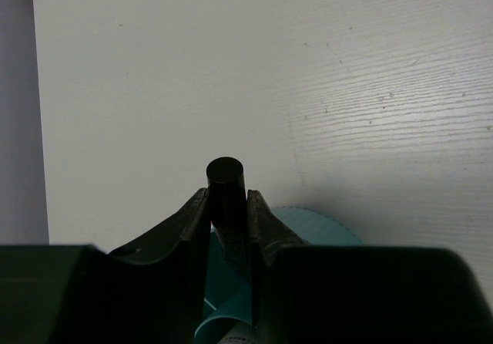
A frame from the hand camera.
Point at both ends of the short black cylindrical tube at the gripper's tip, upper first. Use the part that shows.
(222, 157) and (238, 281)

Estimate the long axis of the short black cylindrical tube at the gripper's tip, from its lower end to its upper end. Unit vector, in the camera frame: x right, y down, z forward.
[-0.06, -0.78, -0.62]

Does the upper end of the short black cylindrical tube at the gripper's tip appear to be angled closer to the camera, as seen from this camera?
yes

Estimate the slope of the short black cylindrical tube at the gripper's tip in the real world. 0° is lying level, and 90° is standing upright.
32 degrees

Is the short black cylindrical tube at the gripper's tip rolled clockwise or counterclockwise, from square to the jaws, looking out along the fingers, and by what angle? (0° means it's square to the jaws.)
CCW by 4 degrees

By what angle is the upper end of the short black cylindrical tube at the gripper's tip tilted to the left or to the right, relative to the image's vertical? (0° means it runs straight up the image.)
left by 7 degrees

